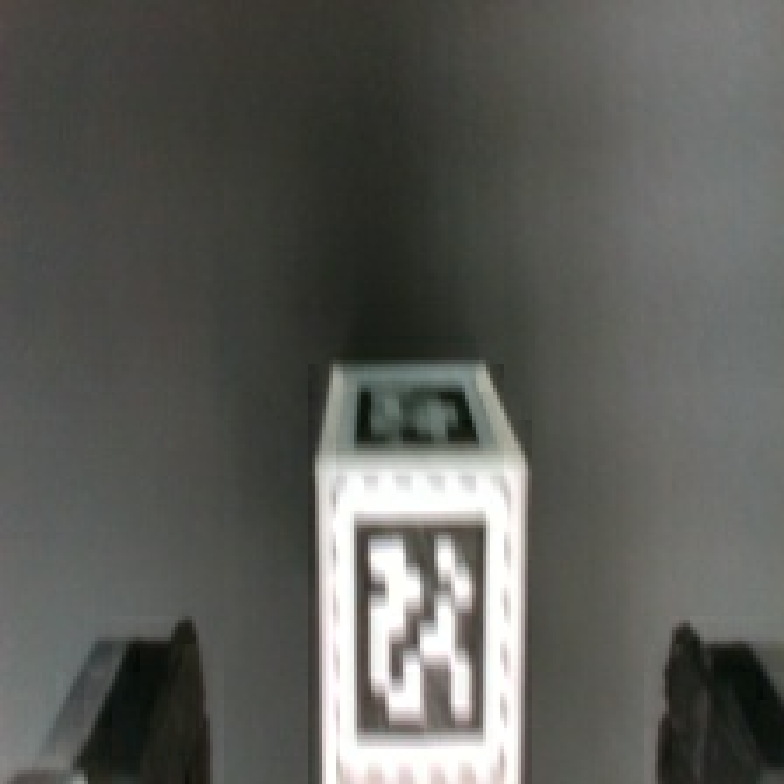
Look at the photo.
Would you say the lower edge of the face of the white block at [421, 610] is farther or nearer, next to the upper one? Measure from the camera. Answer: farther
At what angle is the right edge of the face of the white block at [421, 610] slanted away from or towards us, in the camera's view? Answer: 5 degrees away
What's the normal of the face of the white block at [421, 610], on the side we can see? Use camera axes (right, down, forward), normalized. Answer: [0.03, 0.19, -0.98]
